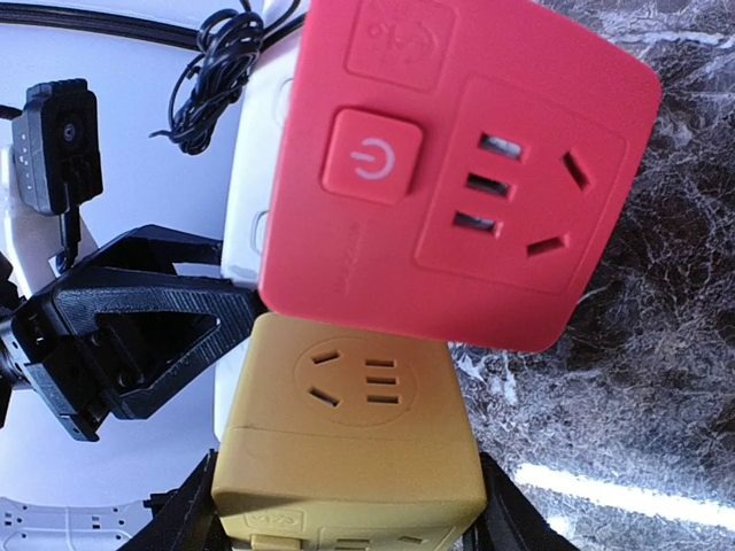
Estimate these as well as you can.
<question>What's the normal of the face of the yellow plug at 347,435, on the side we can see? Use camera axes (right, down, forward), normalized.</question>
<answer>x=0.11, y=-0.83, z=-0.55</answer>
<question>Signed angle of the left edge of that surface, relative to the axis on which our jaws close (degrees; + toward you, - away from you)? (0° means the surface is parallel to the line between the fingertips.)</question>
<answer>6</answer>
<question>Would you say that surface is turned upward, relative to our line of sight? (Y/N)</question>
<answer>Y</answer>
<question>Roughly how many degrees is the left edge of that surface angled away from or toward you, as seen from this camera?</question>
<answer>6 degrees toward me</answer>
